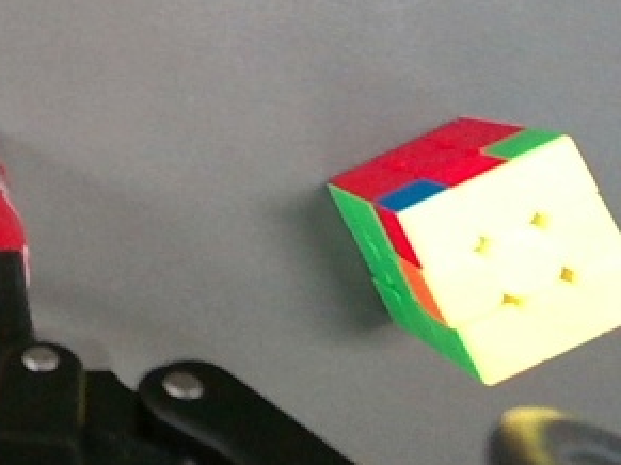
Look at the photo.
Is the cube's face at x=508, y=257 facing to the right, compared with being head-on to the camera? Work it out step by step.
Normal (right, down, forward): x=0.32, y=0.20, z=-0.92
Result: yep
